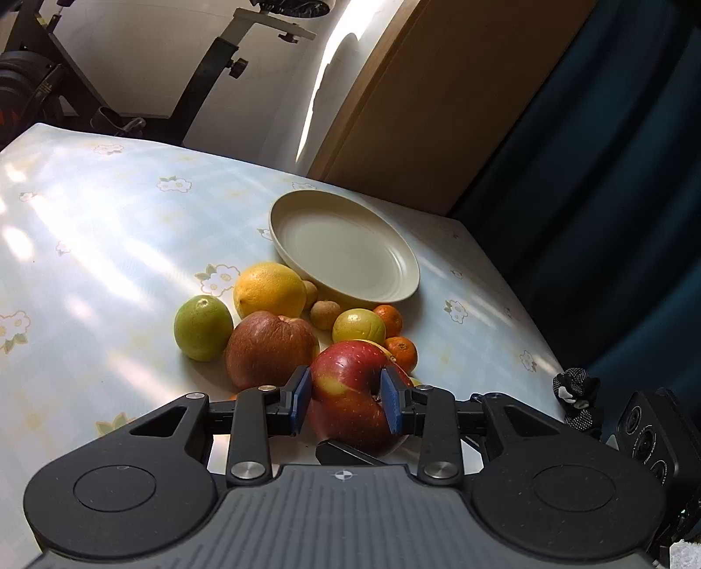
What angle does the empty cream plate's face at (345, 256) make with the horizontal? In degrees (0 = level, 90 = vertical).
2 degrees
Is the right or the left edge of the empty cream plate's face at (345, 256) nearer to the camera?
left
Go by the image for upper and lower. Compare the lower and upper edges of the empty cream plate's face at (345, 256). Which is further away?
upper
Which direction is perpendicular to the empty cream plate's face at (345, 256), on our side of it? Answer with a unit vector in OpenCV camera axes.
x=0.45, y=-0.65, z=-0.61
